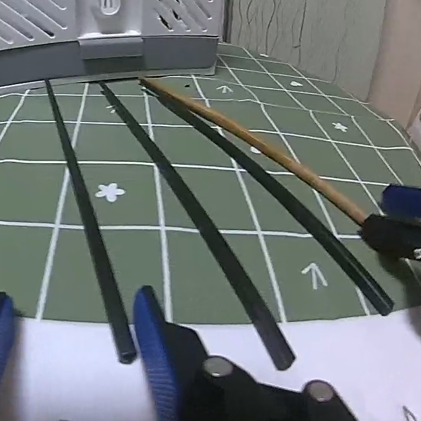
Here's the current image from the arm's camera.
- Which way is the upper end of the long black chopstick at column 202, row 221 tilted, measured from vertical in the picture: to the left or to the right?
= Left.
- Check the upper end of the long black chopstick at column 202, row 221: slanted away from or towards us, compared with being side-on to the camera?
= Away.
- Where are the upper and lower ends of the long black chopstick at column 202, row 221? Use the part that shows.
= column 100, row 83 and column 288, row 367
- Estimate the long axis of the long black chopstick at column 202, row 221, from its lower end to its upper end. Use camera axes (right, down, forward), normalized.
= x=-0.48, y=-0.65, z=0.59
